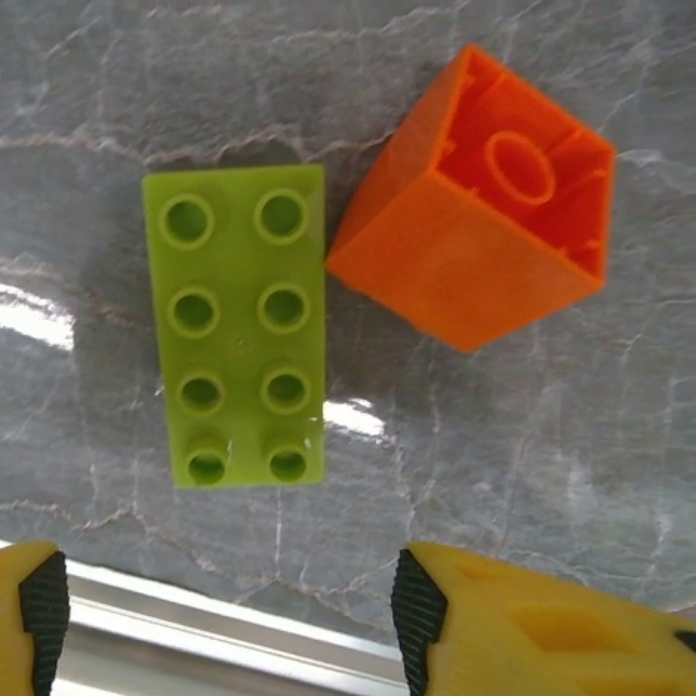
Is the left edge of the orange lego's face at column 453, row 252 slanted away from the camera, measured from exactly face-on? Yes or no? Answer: Yes.
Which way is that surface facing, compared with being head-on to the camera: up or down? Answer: Down.
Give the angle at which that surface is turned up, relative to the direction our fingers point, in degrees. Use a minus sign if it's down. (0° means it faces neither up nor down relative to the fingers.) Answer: -33
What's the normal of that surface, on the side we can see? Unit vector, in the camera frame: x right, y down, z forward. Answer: x=-0.27, y=0.79, z=-0.55
